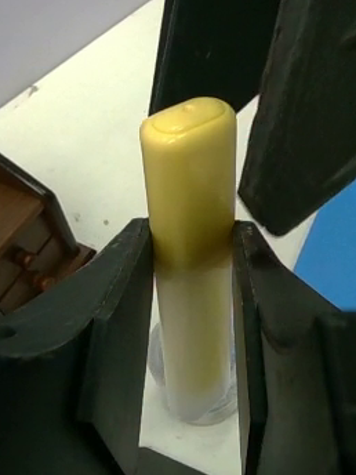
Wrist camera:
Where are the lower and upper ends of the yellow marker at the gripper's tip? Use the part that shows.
[200, 423] and [185, 97]

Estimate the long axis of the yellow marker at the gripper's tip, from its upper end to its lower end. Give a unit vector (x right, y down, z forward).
(0.05, 0.73, 0.68)

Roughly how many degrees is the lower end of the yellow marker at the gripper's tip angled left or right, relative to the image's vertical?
3° right.

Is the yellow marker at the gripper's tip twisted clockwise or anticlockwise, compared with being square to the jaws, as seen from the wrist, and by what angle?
0°.

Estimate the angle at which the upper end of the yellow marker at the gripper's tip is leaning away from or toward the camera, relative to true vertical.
10° away from the camera.

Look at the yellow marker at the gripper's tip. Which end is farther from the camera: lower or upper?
The lower end.

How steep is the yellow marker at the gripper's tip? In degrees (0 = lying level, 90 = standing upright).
76°.

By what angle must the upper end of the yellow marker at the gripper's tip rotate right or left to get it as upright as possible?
Turn it 10° left.

